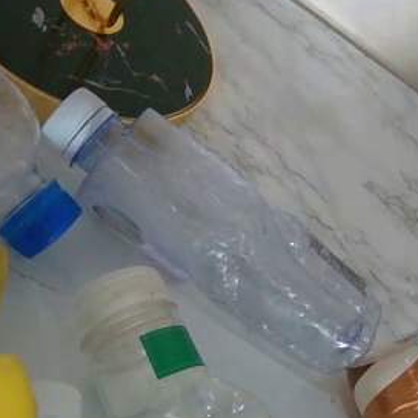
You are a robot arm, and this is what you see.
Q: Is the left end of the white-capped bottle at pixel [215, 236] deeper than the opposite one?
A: no
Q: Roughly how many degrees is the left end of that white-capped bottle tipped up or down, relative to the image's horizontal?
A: up by 39 deg
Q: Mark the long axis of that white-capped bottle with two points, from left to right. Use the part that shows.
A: [59, 108] and [362, 356]
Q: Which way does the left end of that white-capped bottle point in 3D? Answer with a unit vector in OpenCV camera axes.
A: x=-0.76, y=-0.64, z=-0.12
